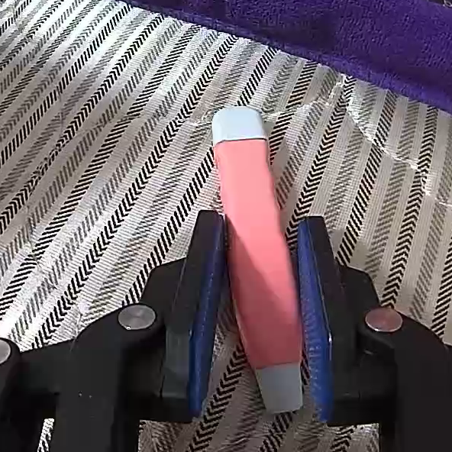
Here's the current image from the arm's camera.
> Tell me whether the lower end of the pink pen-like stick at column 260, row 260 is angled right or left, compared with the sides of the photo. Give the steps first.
Ends: lower column 287, row 411; upper column 234, row 106
Result: Right.
